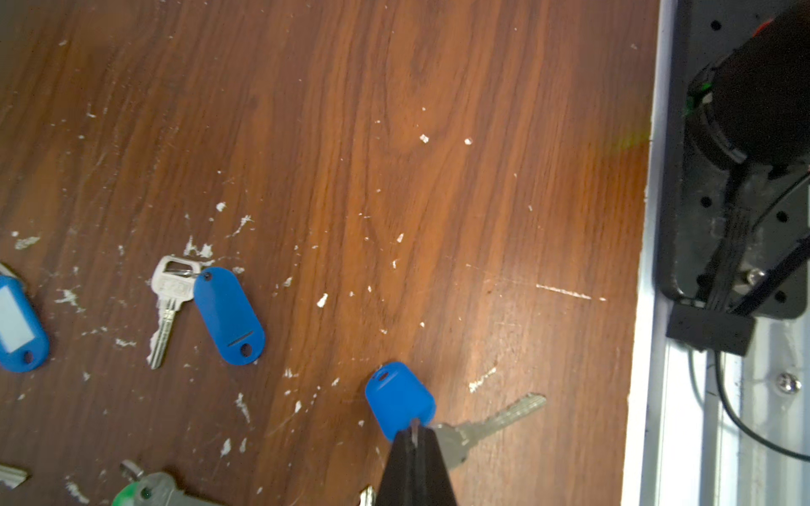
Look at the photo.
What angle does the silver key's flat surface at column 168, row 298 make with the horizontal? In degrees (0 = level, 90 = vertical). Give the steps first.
Normal (right, down, forward): [0.01, -0.18, -0.98]
Up: [0.05, -0.19, -0.98]
Result: 2°
